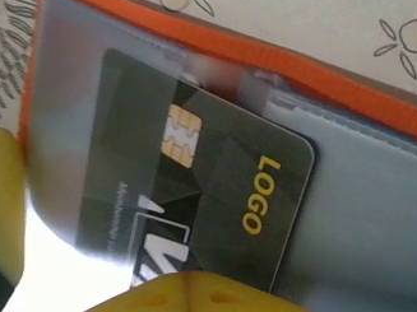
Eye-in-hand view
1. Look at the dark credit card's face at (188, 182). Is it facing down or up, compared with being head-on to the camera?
down
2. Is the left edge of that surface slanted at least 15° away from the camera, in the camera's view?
yes
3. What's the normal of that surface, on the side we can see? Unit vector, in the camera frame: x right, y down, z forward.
x=-0.58, y=0.21, z=-0.79
